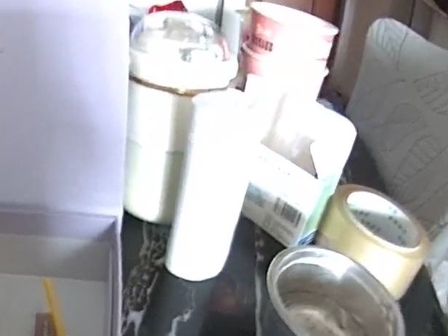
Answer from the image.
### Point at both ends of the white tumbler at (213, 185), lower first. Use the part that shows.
(190, 281) and (232, 88)

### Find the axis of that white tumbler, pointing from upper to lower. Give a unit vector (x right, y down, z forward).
(-0.21, 0.87, 0.45)

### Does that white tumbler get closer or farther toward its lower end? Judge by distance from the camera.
farther

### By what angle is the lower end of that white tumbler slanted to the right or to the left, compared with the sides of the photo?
to the left by 12 degrees

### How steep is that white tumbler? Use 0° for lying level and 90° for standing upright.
88 degrees

